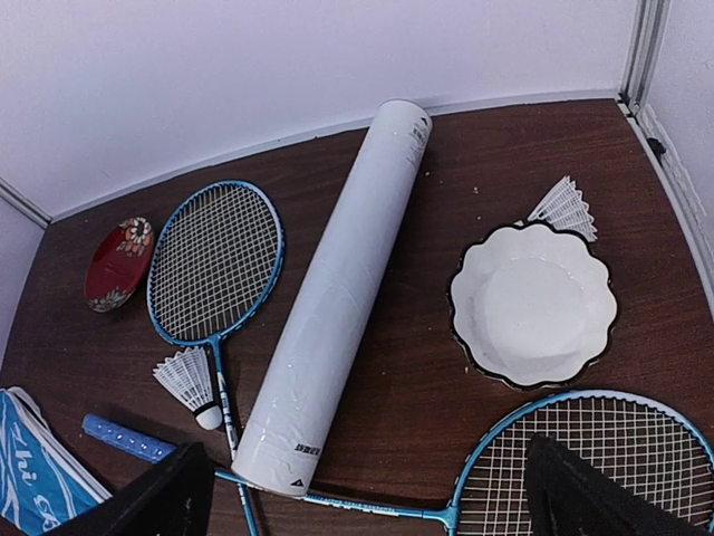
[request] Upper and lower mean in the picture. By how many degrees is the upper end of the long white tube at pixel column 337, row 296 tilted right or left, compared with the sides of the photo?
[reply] Right by 20°
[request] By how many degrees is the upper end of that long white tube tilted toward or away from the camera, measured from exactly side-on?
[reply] Away from the camera by 23°
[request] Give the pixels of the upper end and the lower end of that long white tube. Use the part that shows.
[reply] column 409, row 102 and column 267, row 490
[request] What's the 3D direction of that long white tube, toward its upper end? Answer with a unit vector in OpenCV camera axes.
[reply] (0.31, -0.87, 0.37)
